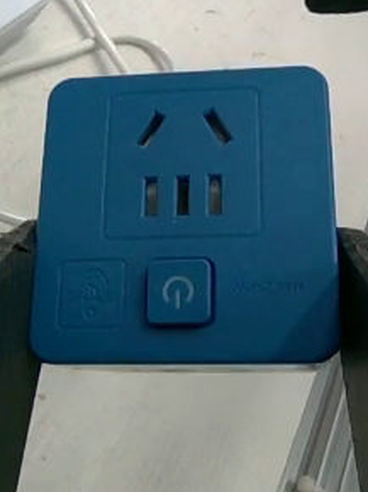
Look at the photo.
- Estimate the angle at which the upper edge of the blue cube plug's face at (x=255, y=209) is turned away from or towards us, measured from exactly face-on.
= 15 deg away
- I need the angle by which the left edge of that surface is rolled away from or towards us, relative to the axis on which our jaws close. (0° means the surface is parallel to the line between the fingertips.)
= 6 deg away
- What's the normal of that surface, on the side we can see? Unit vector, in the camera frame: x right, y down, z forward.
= [-0.15, -0.21, -0.96]
